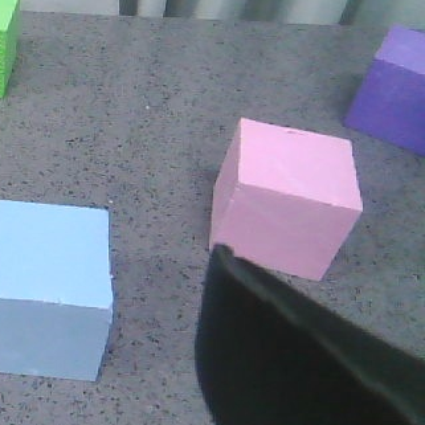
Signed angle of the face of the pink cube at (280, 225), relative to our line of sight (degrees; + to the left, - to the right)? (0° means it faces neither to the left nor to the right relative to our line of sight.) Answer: 1
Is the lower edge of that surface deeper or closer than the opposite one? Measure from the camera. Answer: Deeper
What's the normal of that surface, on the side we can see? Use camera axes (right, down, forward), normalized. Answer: (-0.08, 0.68, -0.72)
